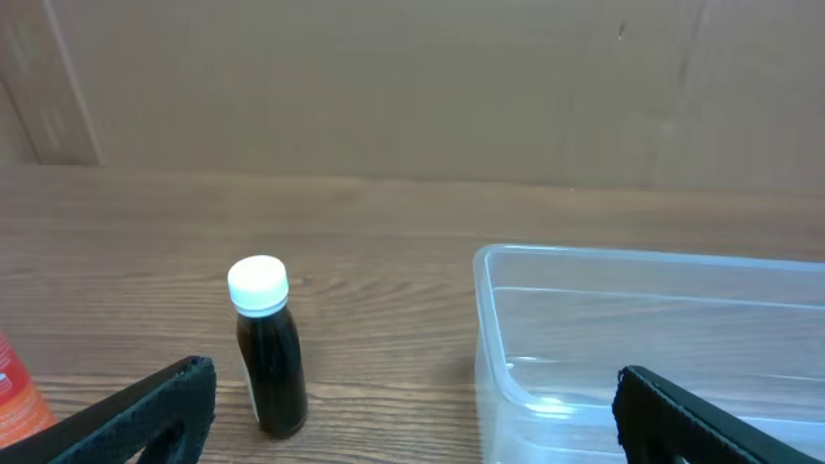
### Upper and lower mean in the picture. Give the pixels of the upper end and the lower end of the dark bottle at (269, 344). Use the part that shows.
(255, 256) and (285, 438)

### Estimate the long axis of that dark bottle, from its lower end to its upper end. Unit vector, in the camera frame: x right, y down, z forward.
(-0.01, -0.93, -0.36)

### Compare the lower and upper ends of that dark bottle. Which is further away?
The lower end

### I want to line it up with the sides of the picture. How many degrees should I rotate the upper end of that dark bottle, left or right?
Turn it right by 9 deg

